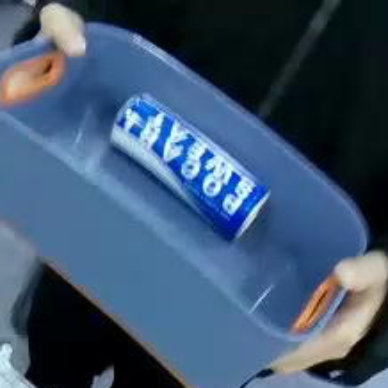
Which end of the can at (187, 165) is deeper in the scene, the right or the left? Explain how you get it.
Ends: left (119, 113); right (253, 221)
Axis, right to left (right, down, forward): x=-0.77, y=-0.63, z=0.11
Result: Left.
